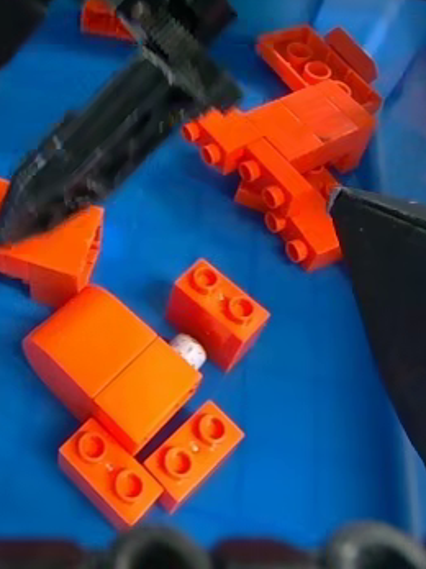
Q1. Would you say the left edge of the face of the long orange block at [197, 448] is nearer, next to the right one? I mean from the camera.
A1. Yes.

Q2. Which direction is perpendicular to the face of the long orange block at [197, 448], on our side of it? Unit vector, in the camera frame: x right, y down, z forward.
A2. (0.29, -0.41, -0.86)

